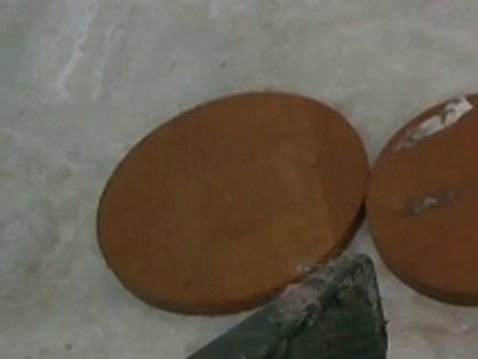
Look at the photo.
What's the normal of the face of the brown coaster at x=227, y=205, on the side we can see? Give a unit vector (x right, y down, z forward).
(-0.23, -0.57, -0.79)
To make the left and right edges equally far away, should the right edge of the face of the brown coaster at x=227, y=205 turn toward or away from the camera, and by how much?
Turn it away from the camera by 17°
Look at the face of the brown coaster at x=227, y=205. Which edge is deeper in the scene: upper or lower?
The upper edge
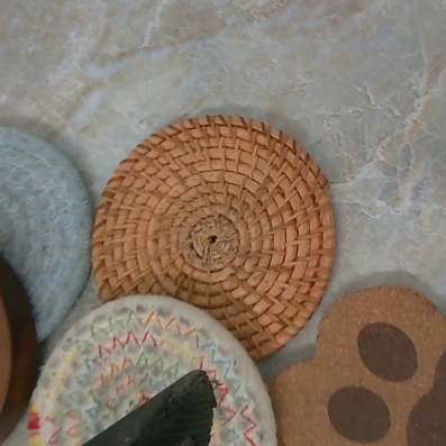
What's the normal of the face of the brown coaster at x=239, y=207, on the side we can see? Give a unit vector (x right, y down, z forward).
(-0.41, -0.13, -0.90)
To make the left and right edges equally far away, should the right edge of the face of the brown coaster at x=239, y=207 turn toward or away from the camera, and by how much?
Turn it away from the camera by 23°
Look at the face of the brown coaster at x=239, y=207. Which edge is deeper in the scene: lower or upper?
The upper edge
